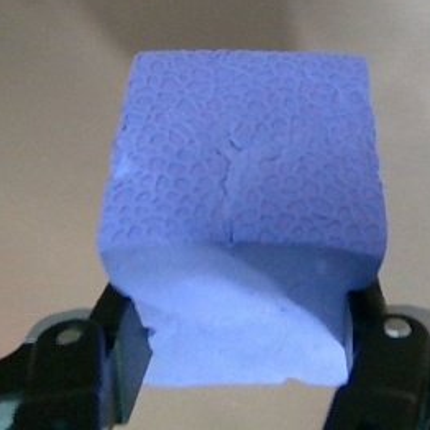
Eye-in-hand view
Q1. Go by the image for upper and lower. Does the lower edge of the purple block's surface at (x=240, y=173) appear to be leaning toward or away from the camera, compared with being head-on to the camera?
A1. toward the camera

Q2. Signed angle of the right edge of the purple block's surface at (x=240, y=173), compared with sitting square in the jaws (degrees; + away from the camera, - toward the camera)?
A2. 1

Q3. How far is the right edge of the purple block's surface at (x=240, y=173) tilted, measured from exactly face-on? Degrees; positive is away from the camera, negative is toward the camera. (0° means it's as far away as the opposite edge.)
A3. -3

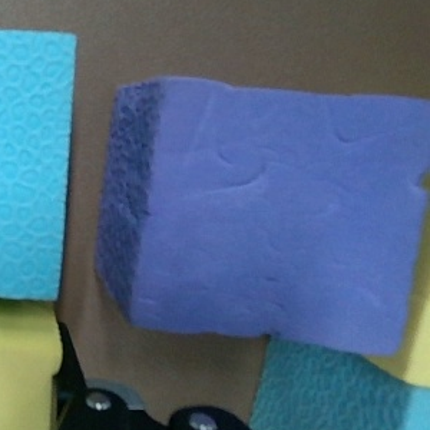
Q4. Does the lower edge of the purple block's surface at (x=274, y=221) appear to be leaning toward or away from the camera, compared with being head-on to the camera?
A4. away from the camera

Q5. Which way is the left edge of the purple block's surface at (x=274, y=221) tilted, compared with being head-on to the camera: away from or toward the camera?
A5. toward the camera

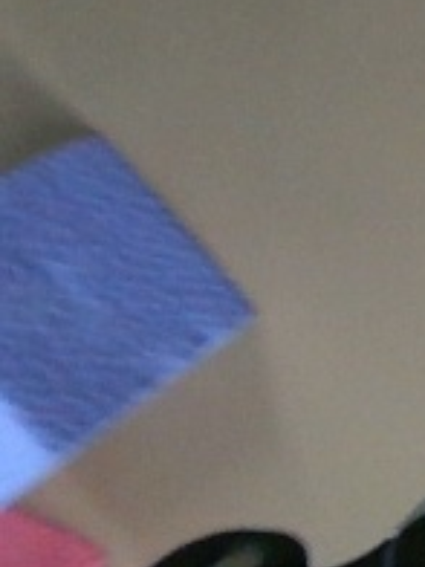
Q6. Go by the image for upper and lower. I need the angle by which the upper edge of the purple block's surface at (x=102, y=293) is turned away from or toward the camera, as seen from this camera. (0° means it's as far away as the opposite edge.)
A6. away from the camera by 27°

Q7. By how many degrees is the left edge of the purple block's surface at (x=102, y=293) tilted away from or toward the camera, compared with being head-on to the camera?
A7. toward the camera by 26°

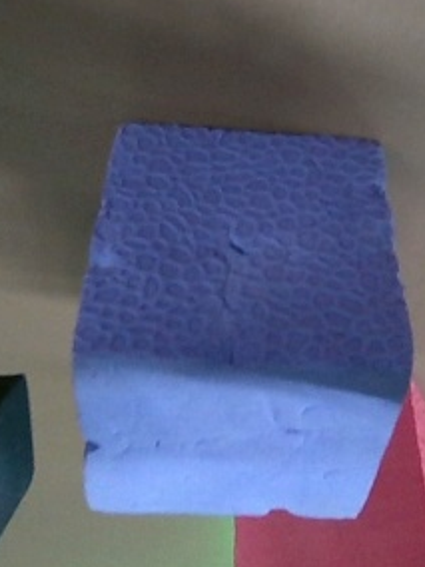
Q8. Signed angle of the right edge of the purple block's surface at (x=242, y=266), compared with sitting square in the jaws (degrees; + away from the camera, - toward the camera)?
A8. 8

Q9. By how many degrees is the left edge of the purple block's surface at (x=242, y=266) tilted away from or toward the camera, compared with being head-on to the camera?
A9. toward the camera by 4°

